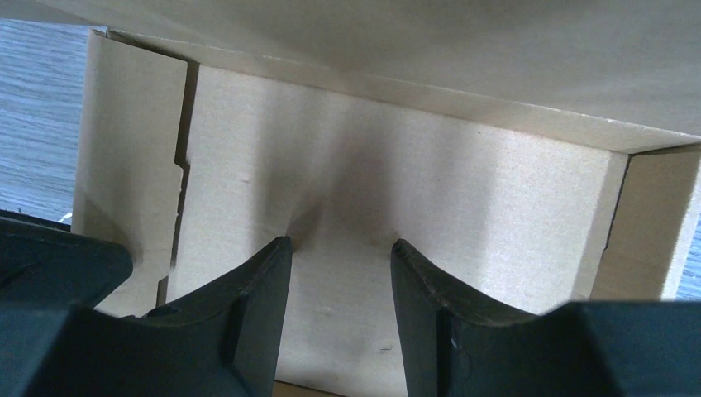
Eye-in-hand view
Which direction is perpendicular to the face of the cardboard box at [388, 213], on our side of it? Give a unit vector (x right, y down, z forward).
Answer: x=-0.03, y=0.14, z=-0.99
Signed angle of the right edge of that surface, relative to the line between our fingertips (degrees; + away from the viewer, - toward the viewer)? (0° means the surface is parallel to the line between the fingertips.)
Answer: -3
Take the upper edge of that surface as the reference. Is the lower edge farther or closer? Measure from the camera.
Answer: Farther.
